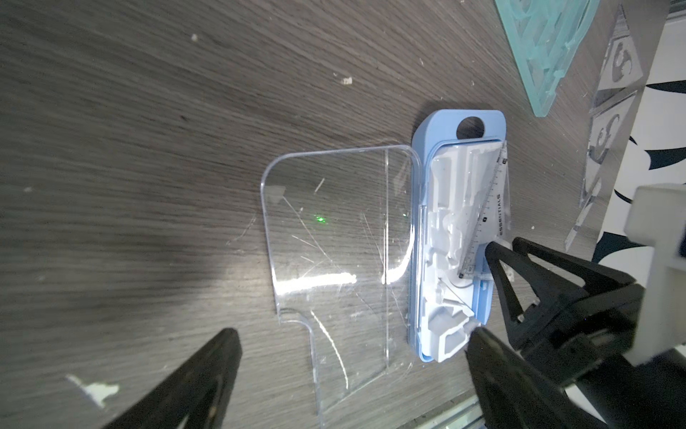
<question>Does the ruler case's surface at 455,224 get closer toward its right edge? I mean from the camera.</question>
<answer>No</answer>
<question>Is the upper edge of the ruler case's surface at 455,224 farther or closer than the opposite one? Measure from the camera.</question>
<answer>Closer</answer>
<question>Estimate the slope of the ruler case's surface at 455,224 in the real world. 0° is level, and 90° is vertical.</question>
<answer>8 degrees</answer>
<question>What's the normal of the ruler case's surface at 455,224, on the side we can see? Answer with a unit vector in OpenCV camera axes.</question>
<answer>(0.40, 0.24, -0.88)</answer>
